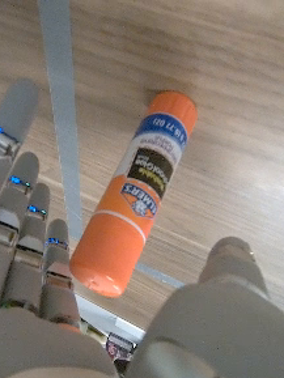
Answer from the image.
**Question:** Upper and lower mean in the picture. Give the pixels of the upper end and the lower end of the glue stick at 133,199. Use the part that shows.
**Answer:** 183,94 and 90,289

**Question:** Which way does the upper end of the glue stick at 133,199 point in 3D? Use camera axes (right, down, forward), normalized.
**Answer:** x=0.36, y=-0.74, z=0.57

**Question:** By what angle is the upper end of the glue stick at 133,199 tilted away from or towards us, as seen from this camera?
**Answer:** away by 37°

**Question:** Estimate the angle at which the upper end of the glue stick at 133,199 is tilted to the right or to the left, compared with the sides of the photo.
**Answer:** right by 25°

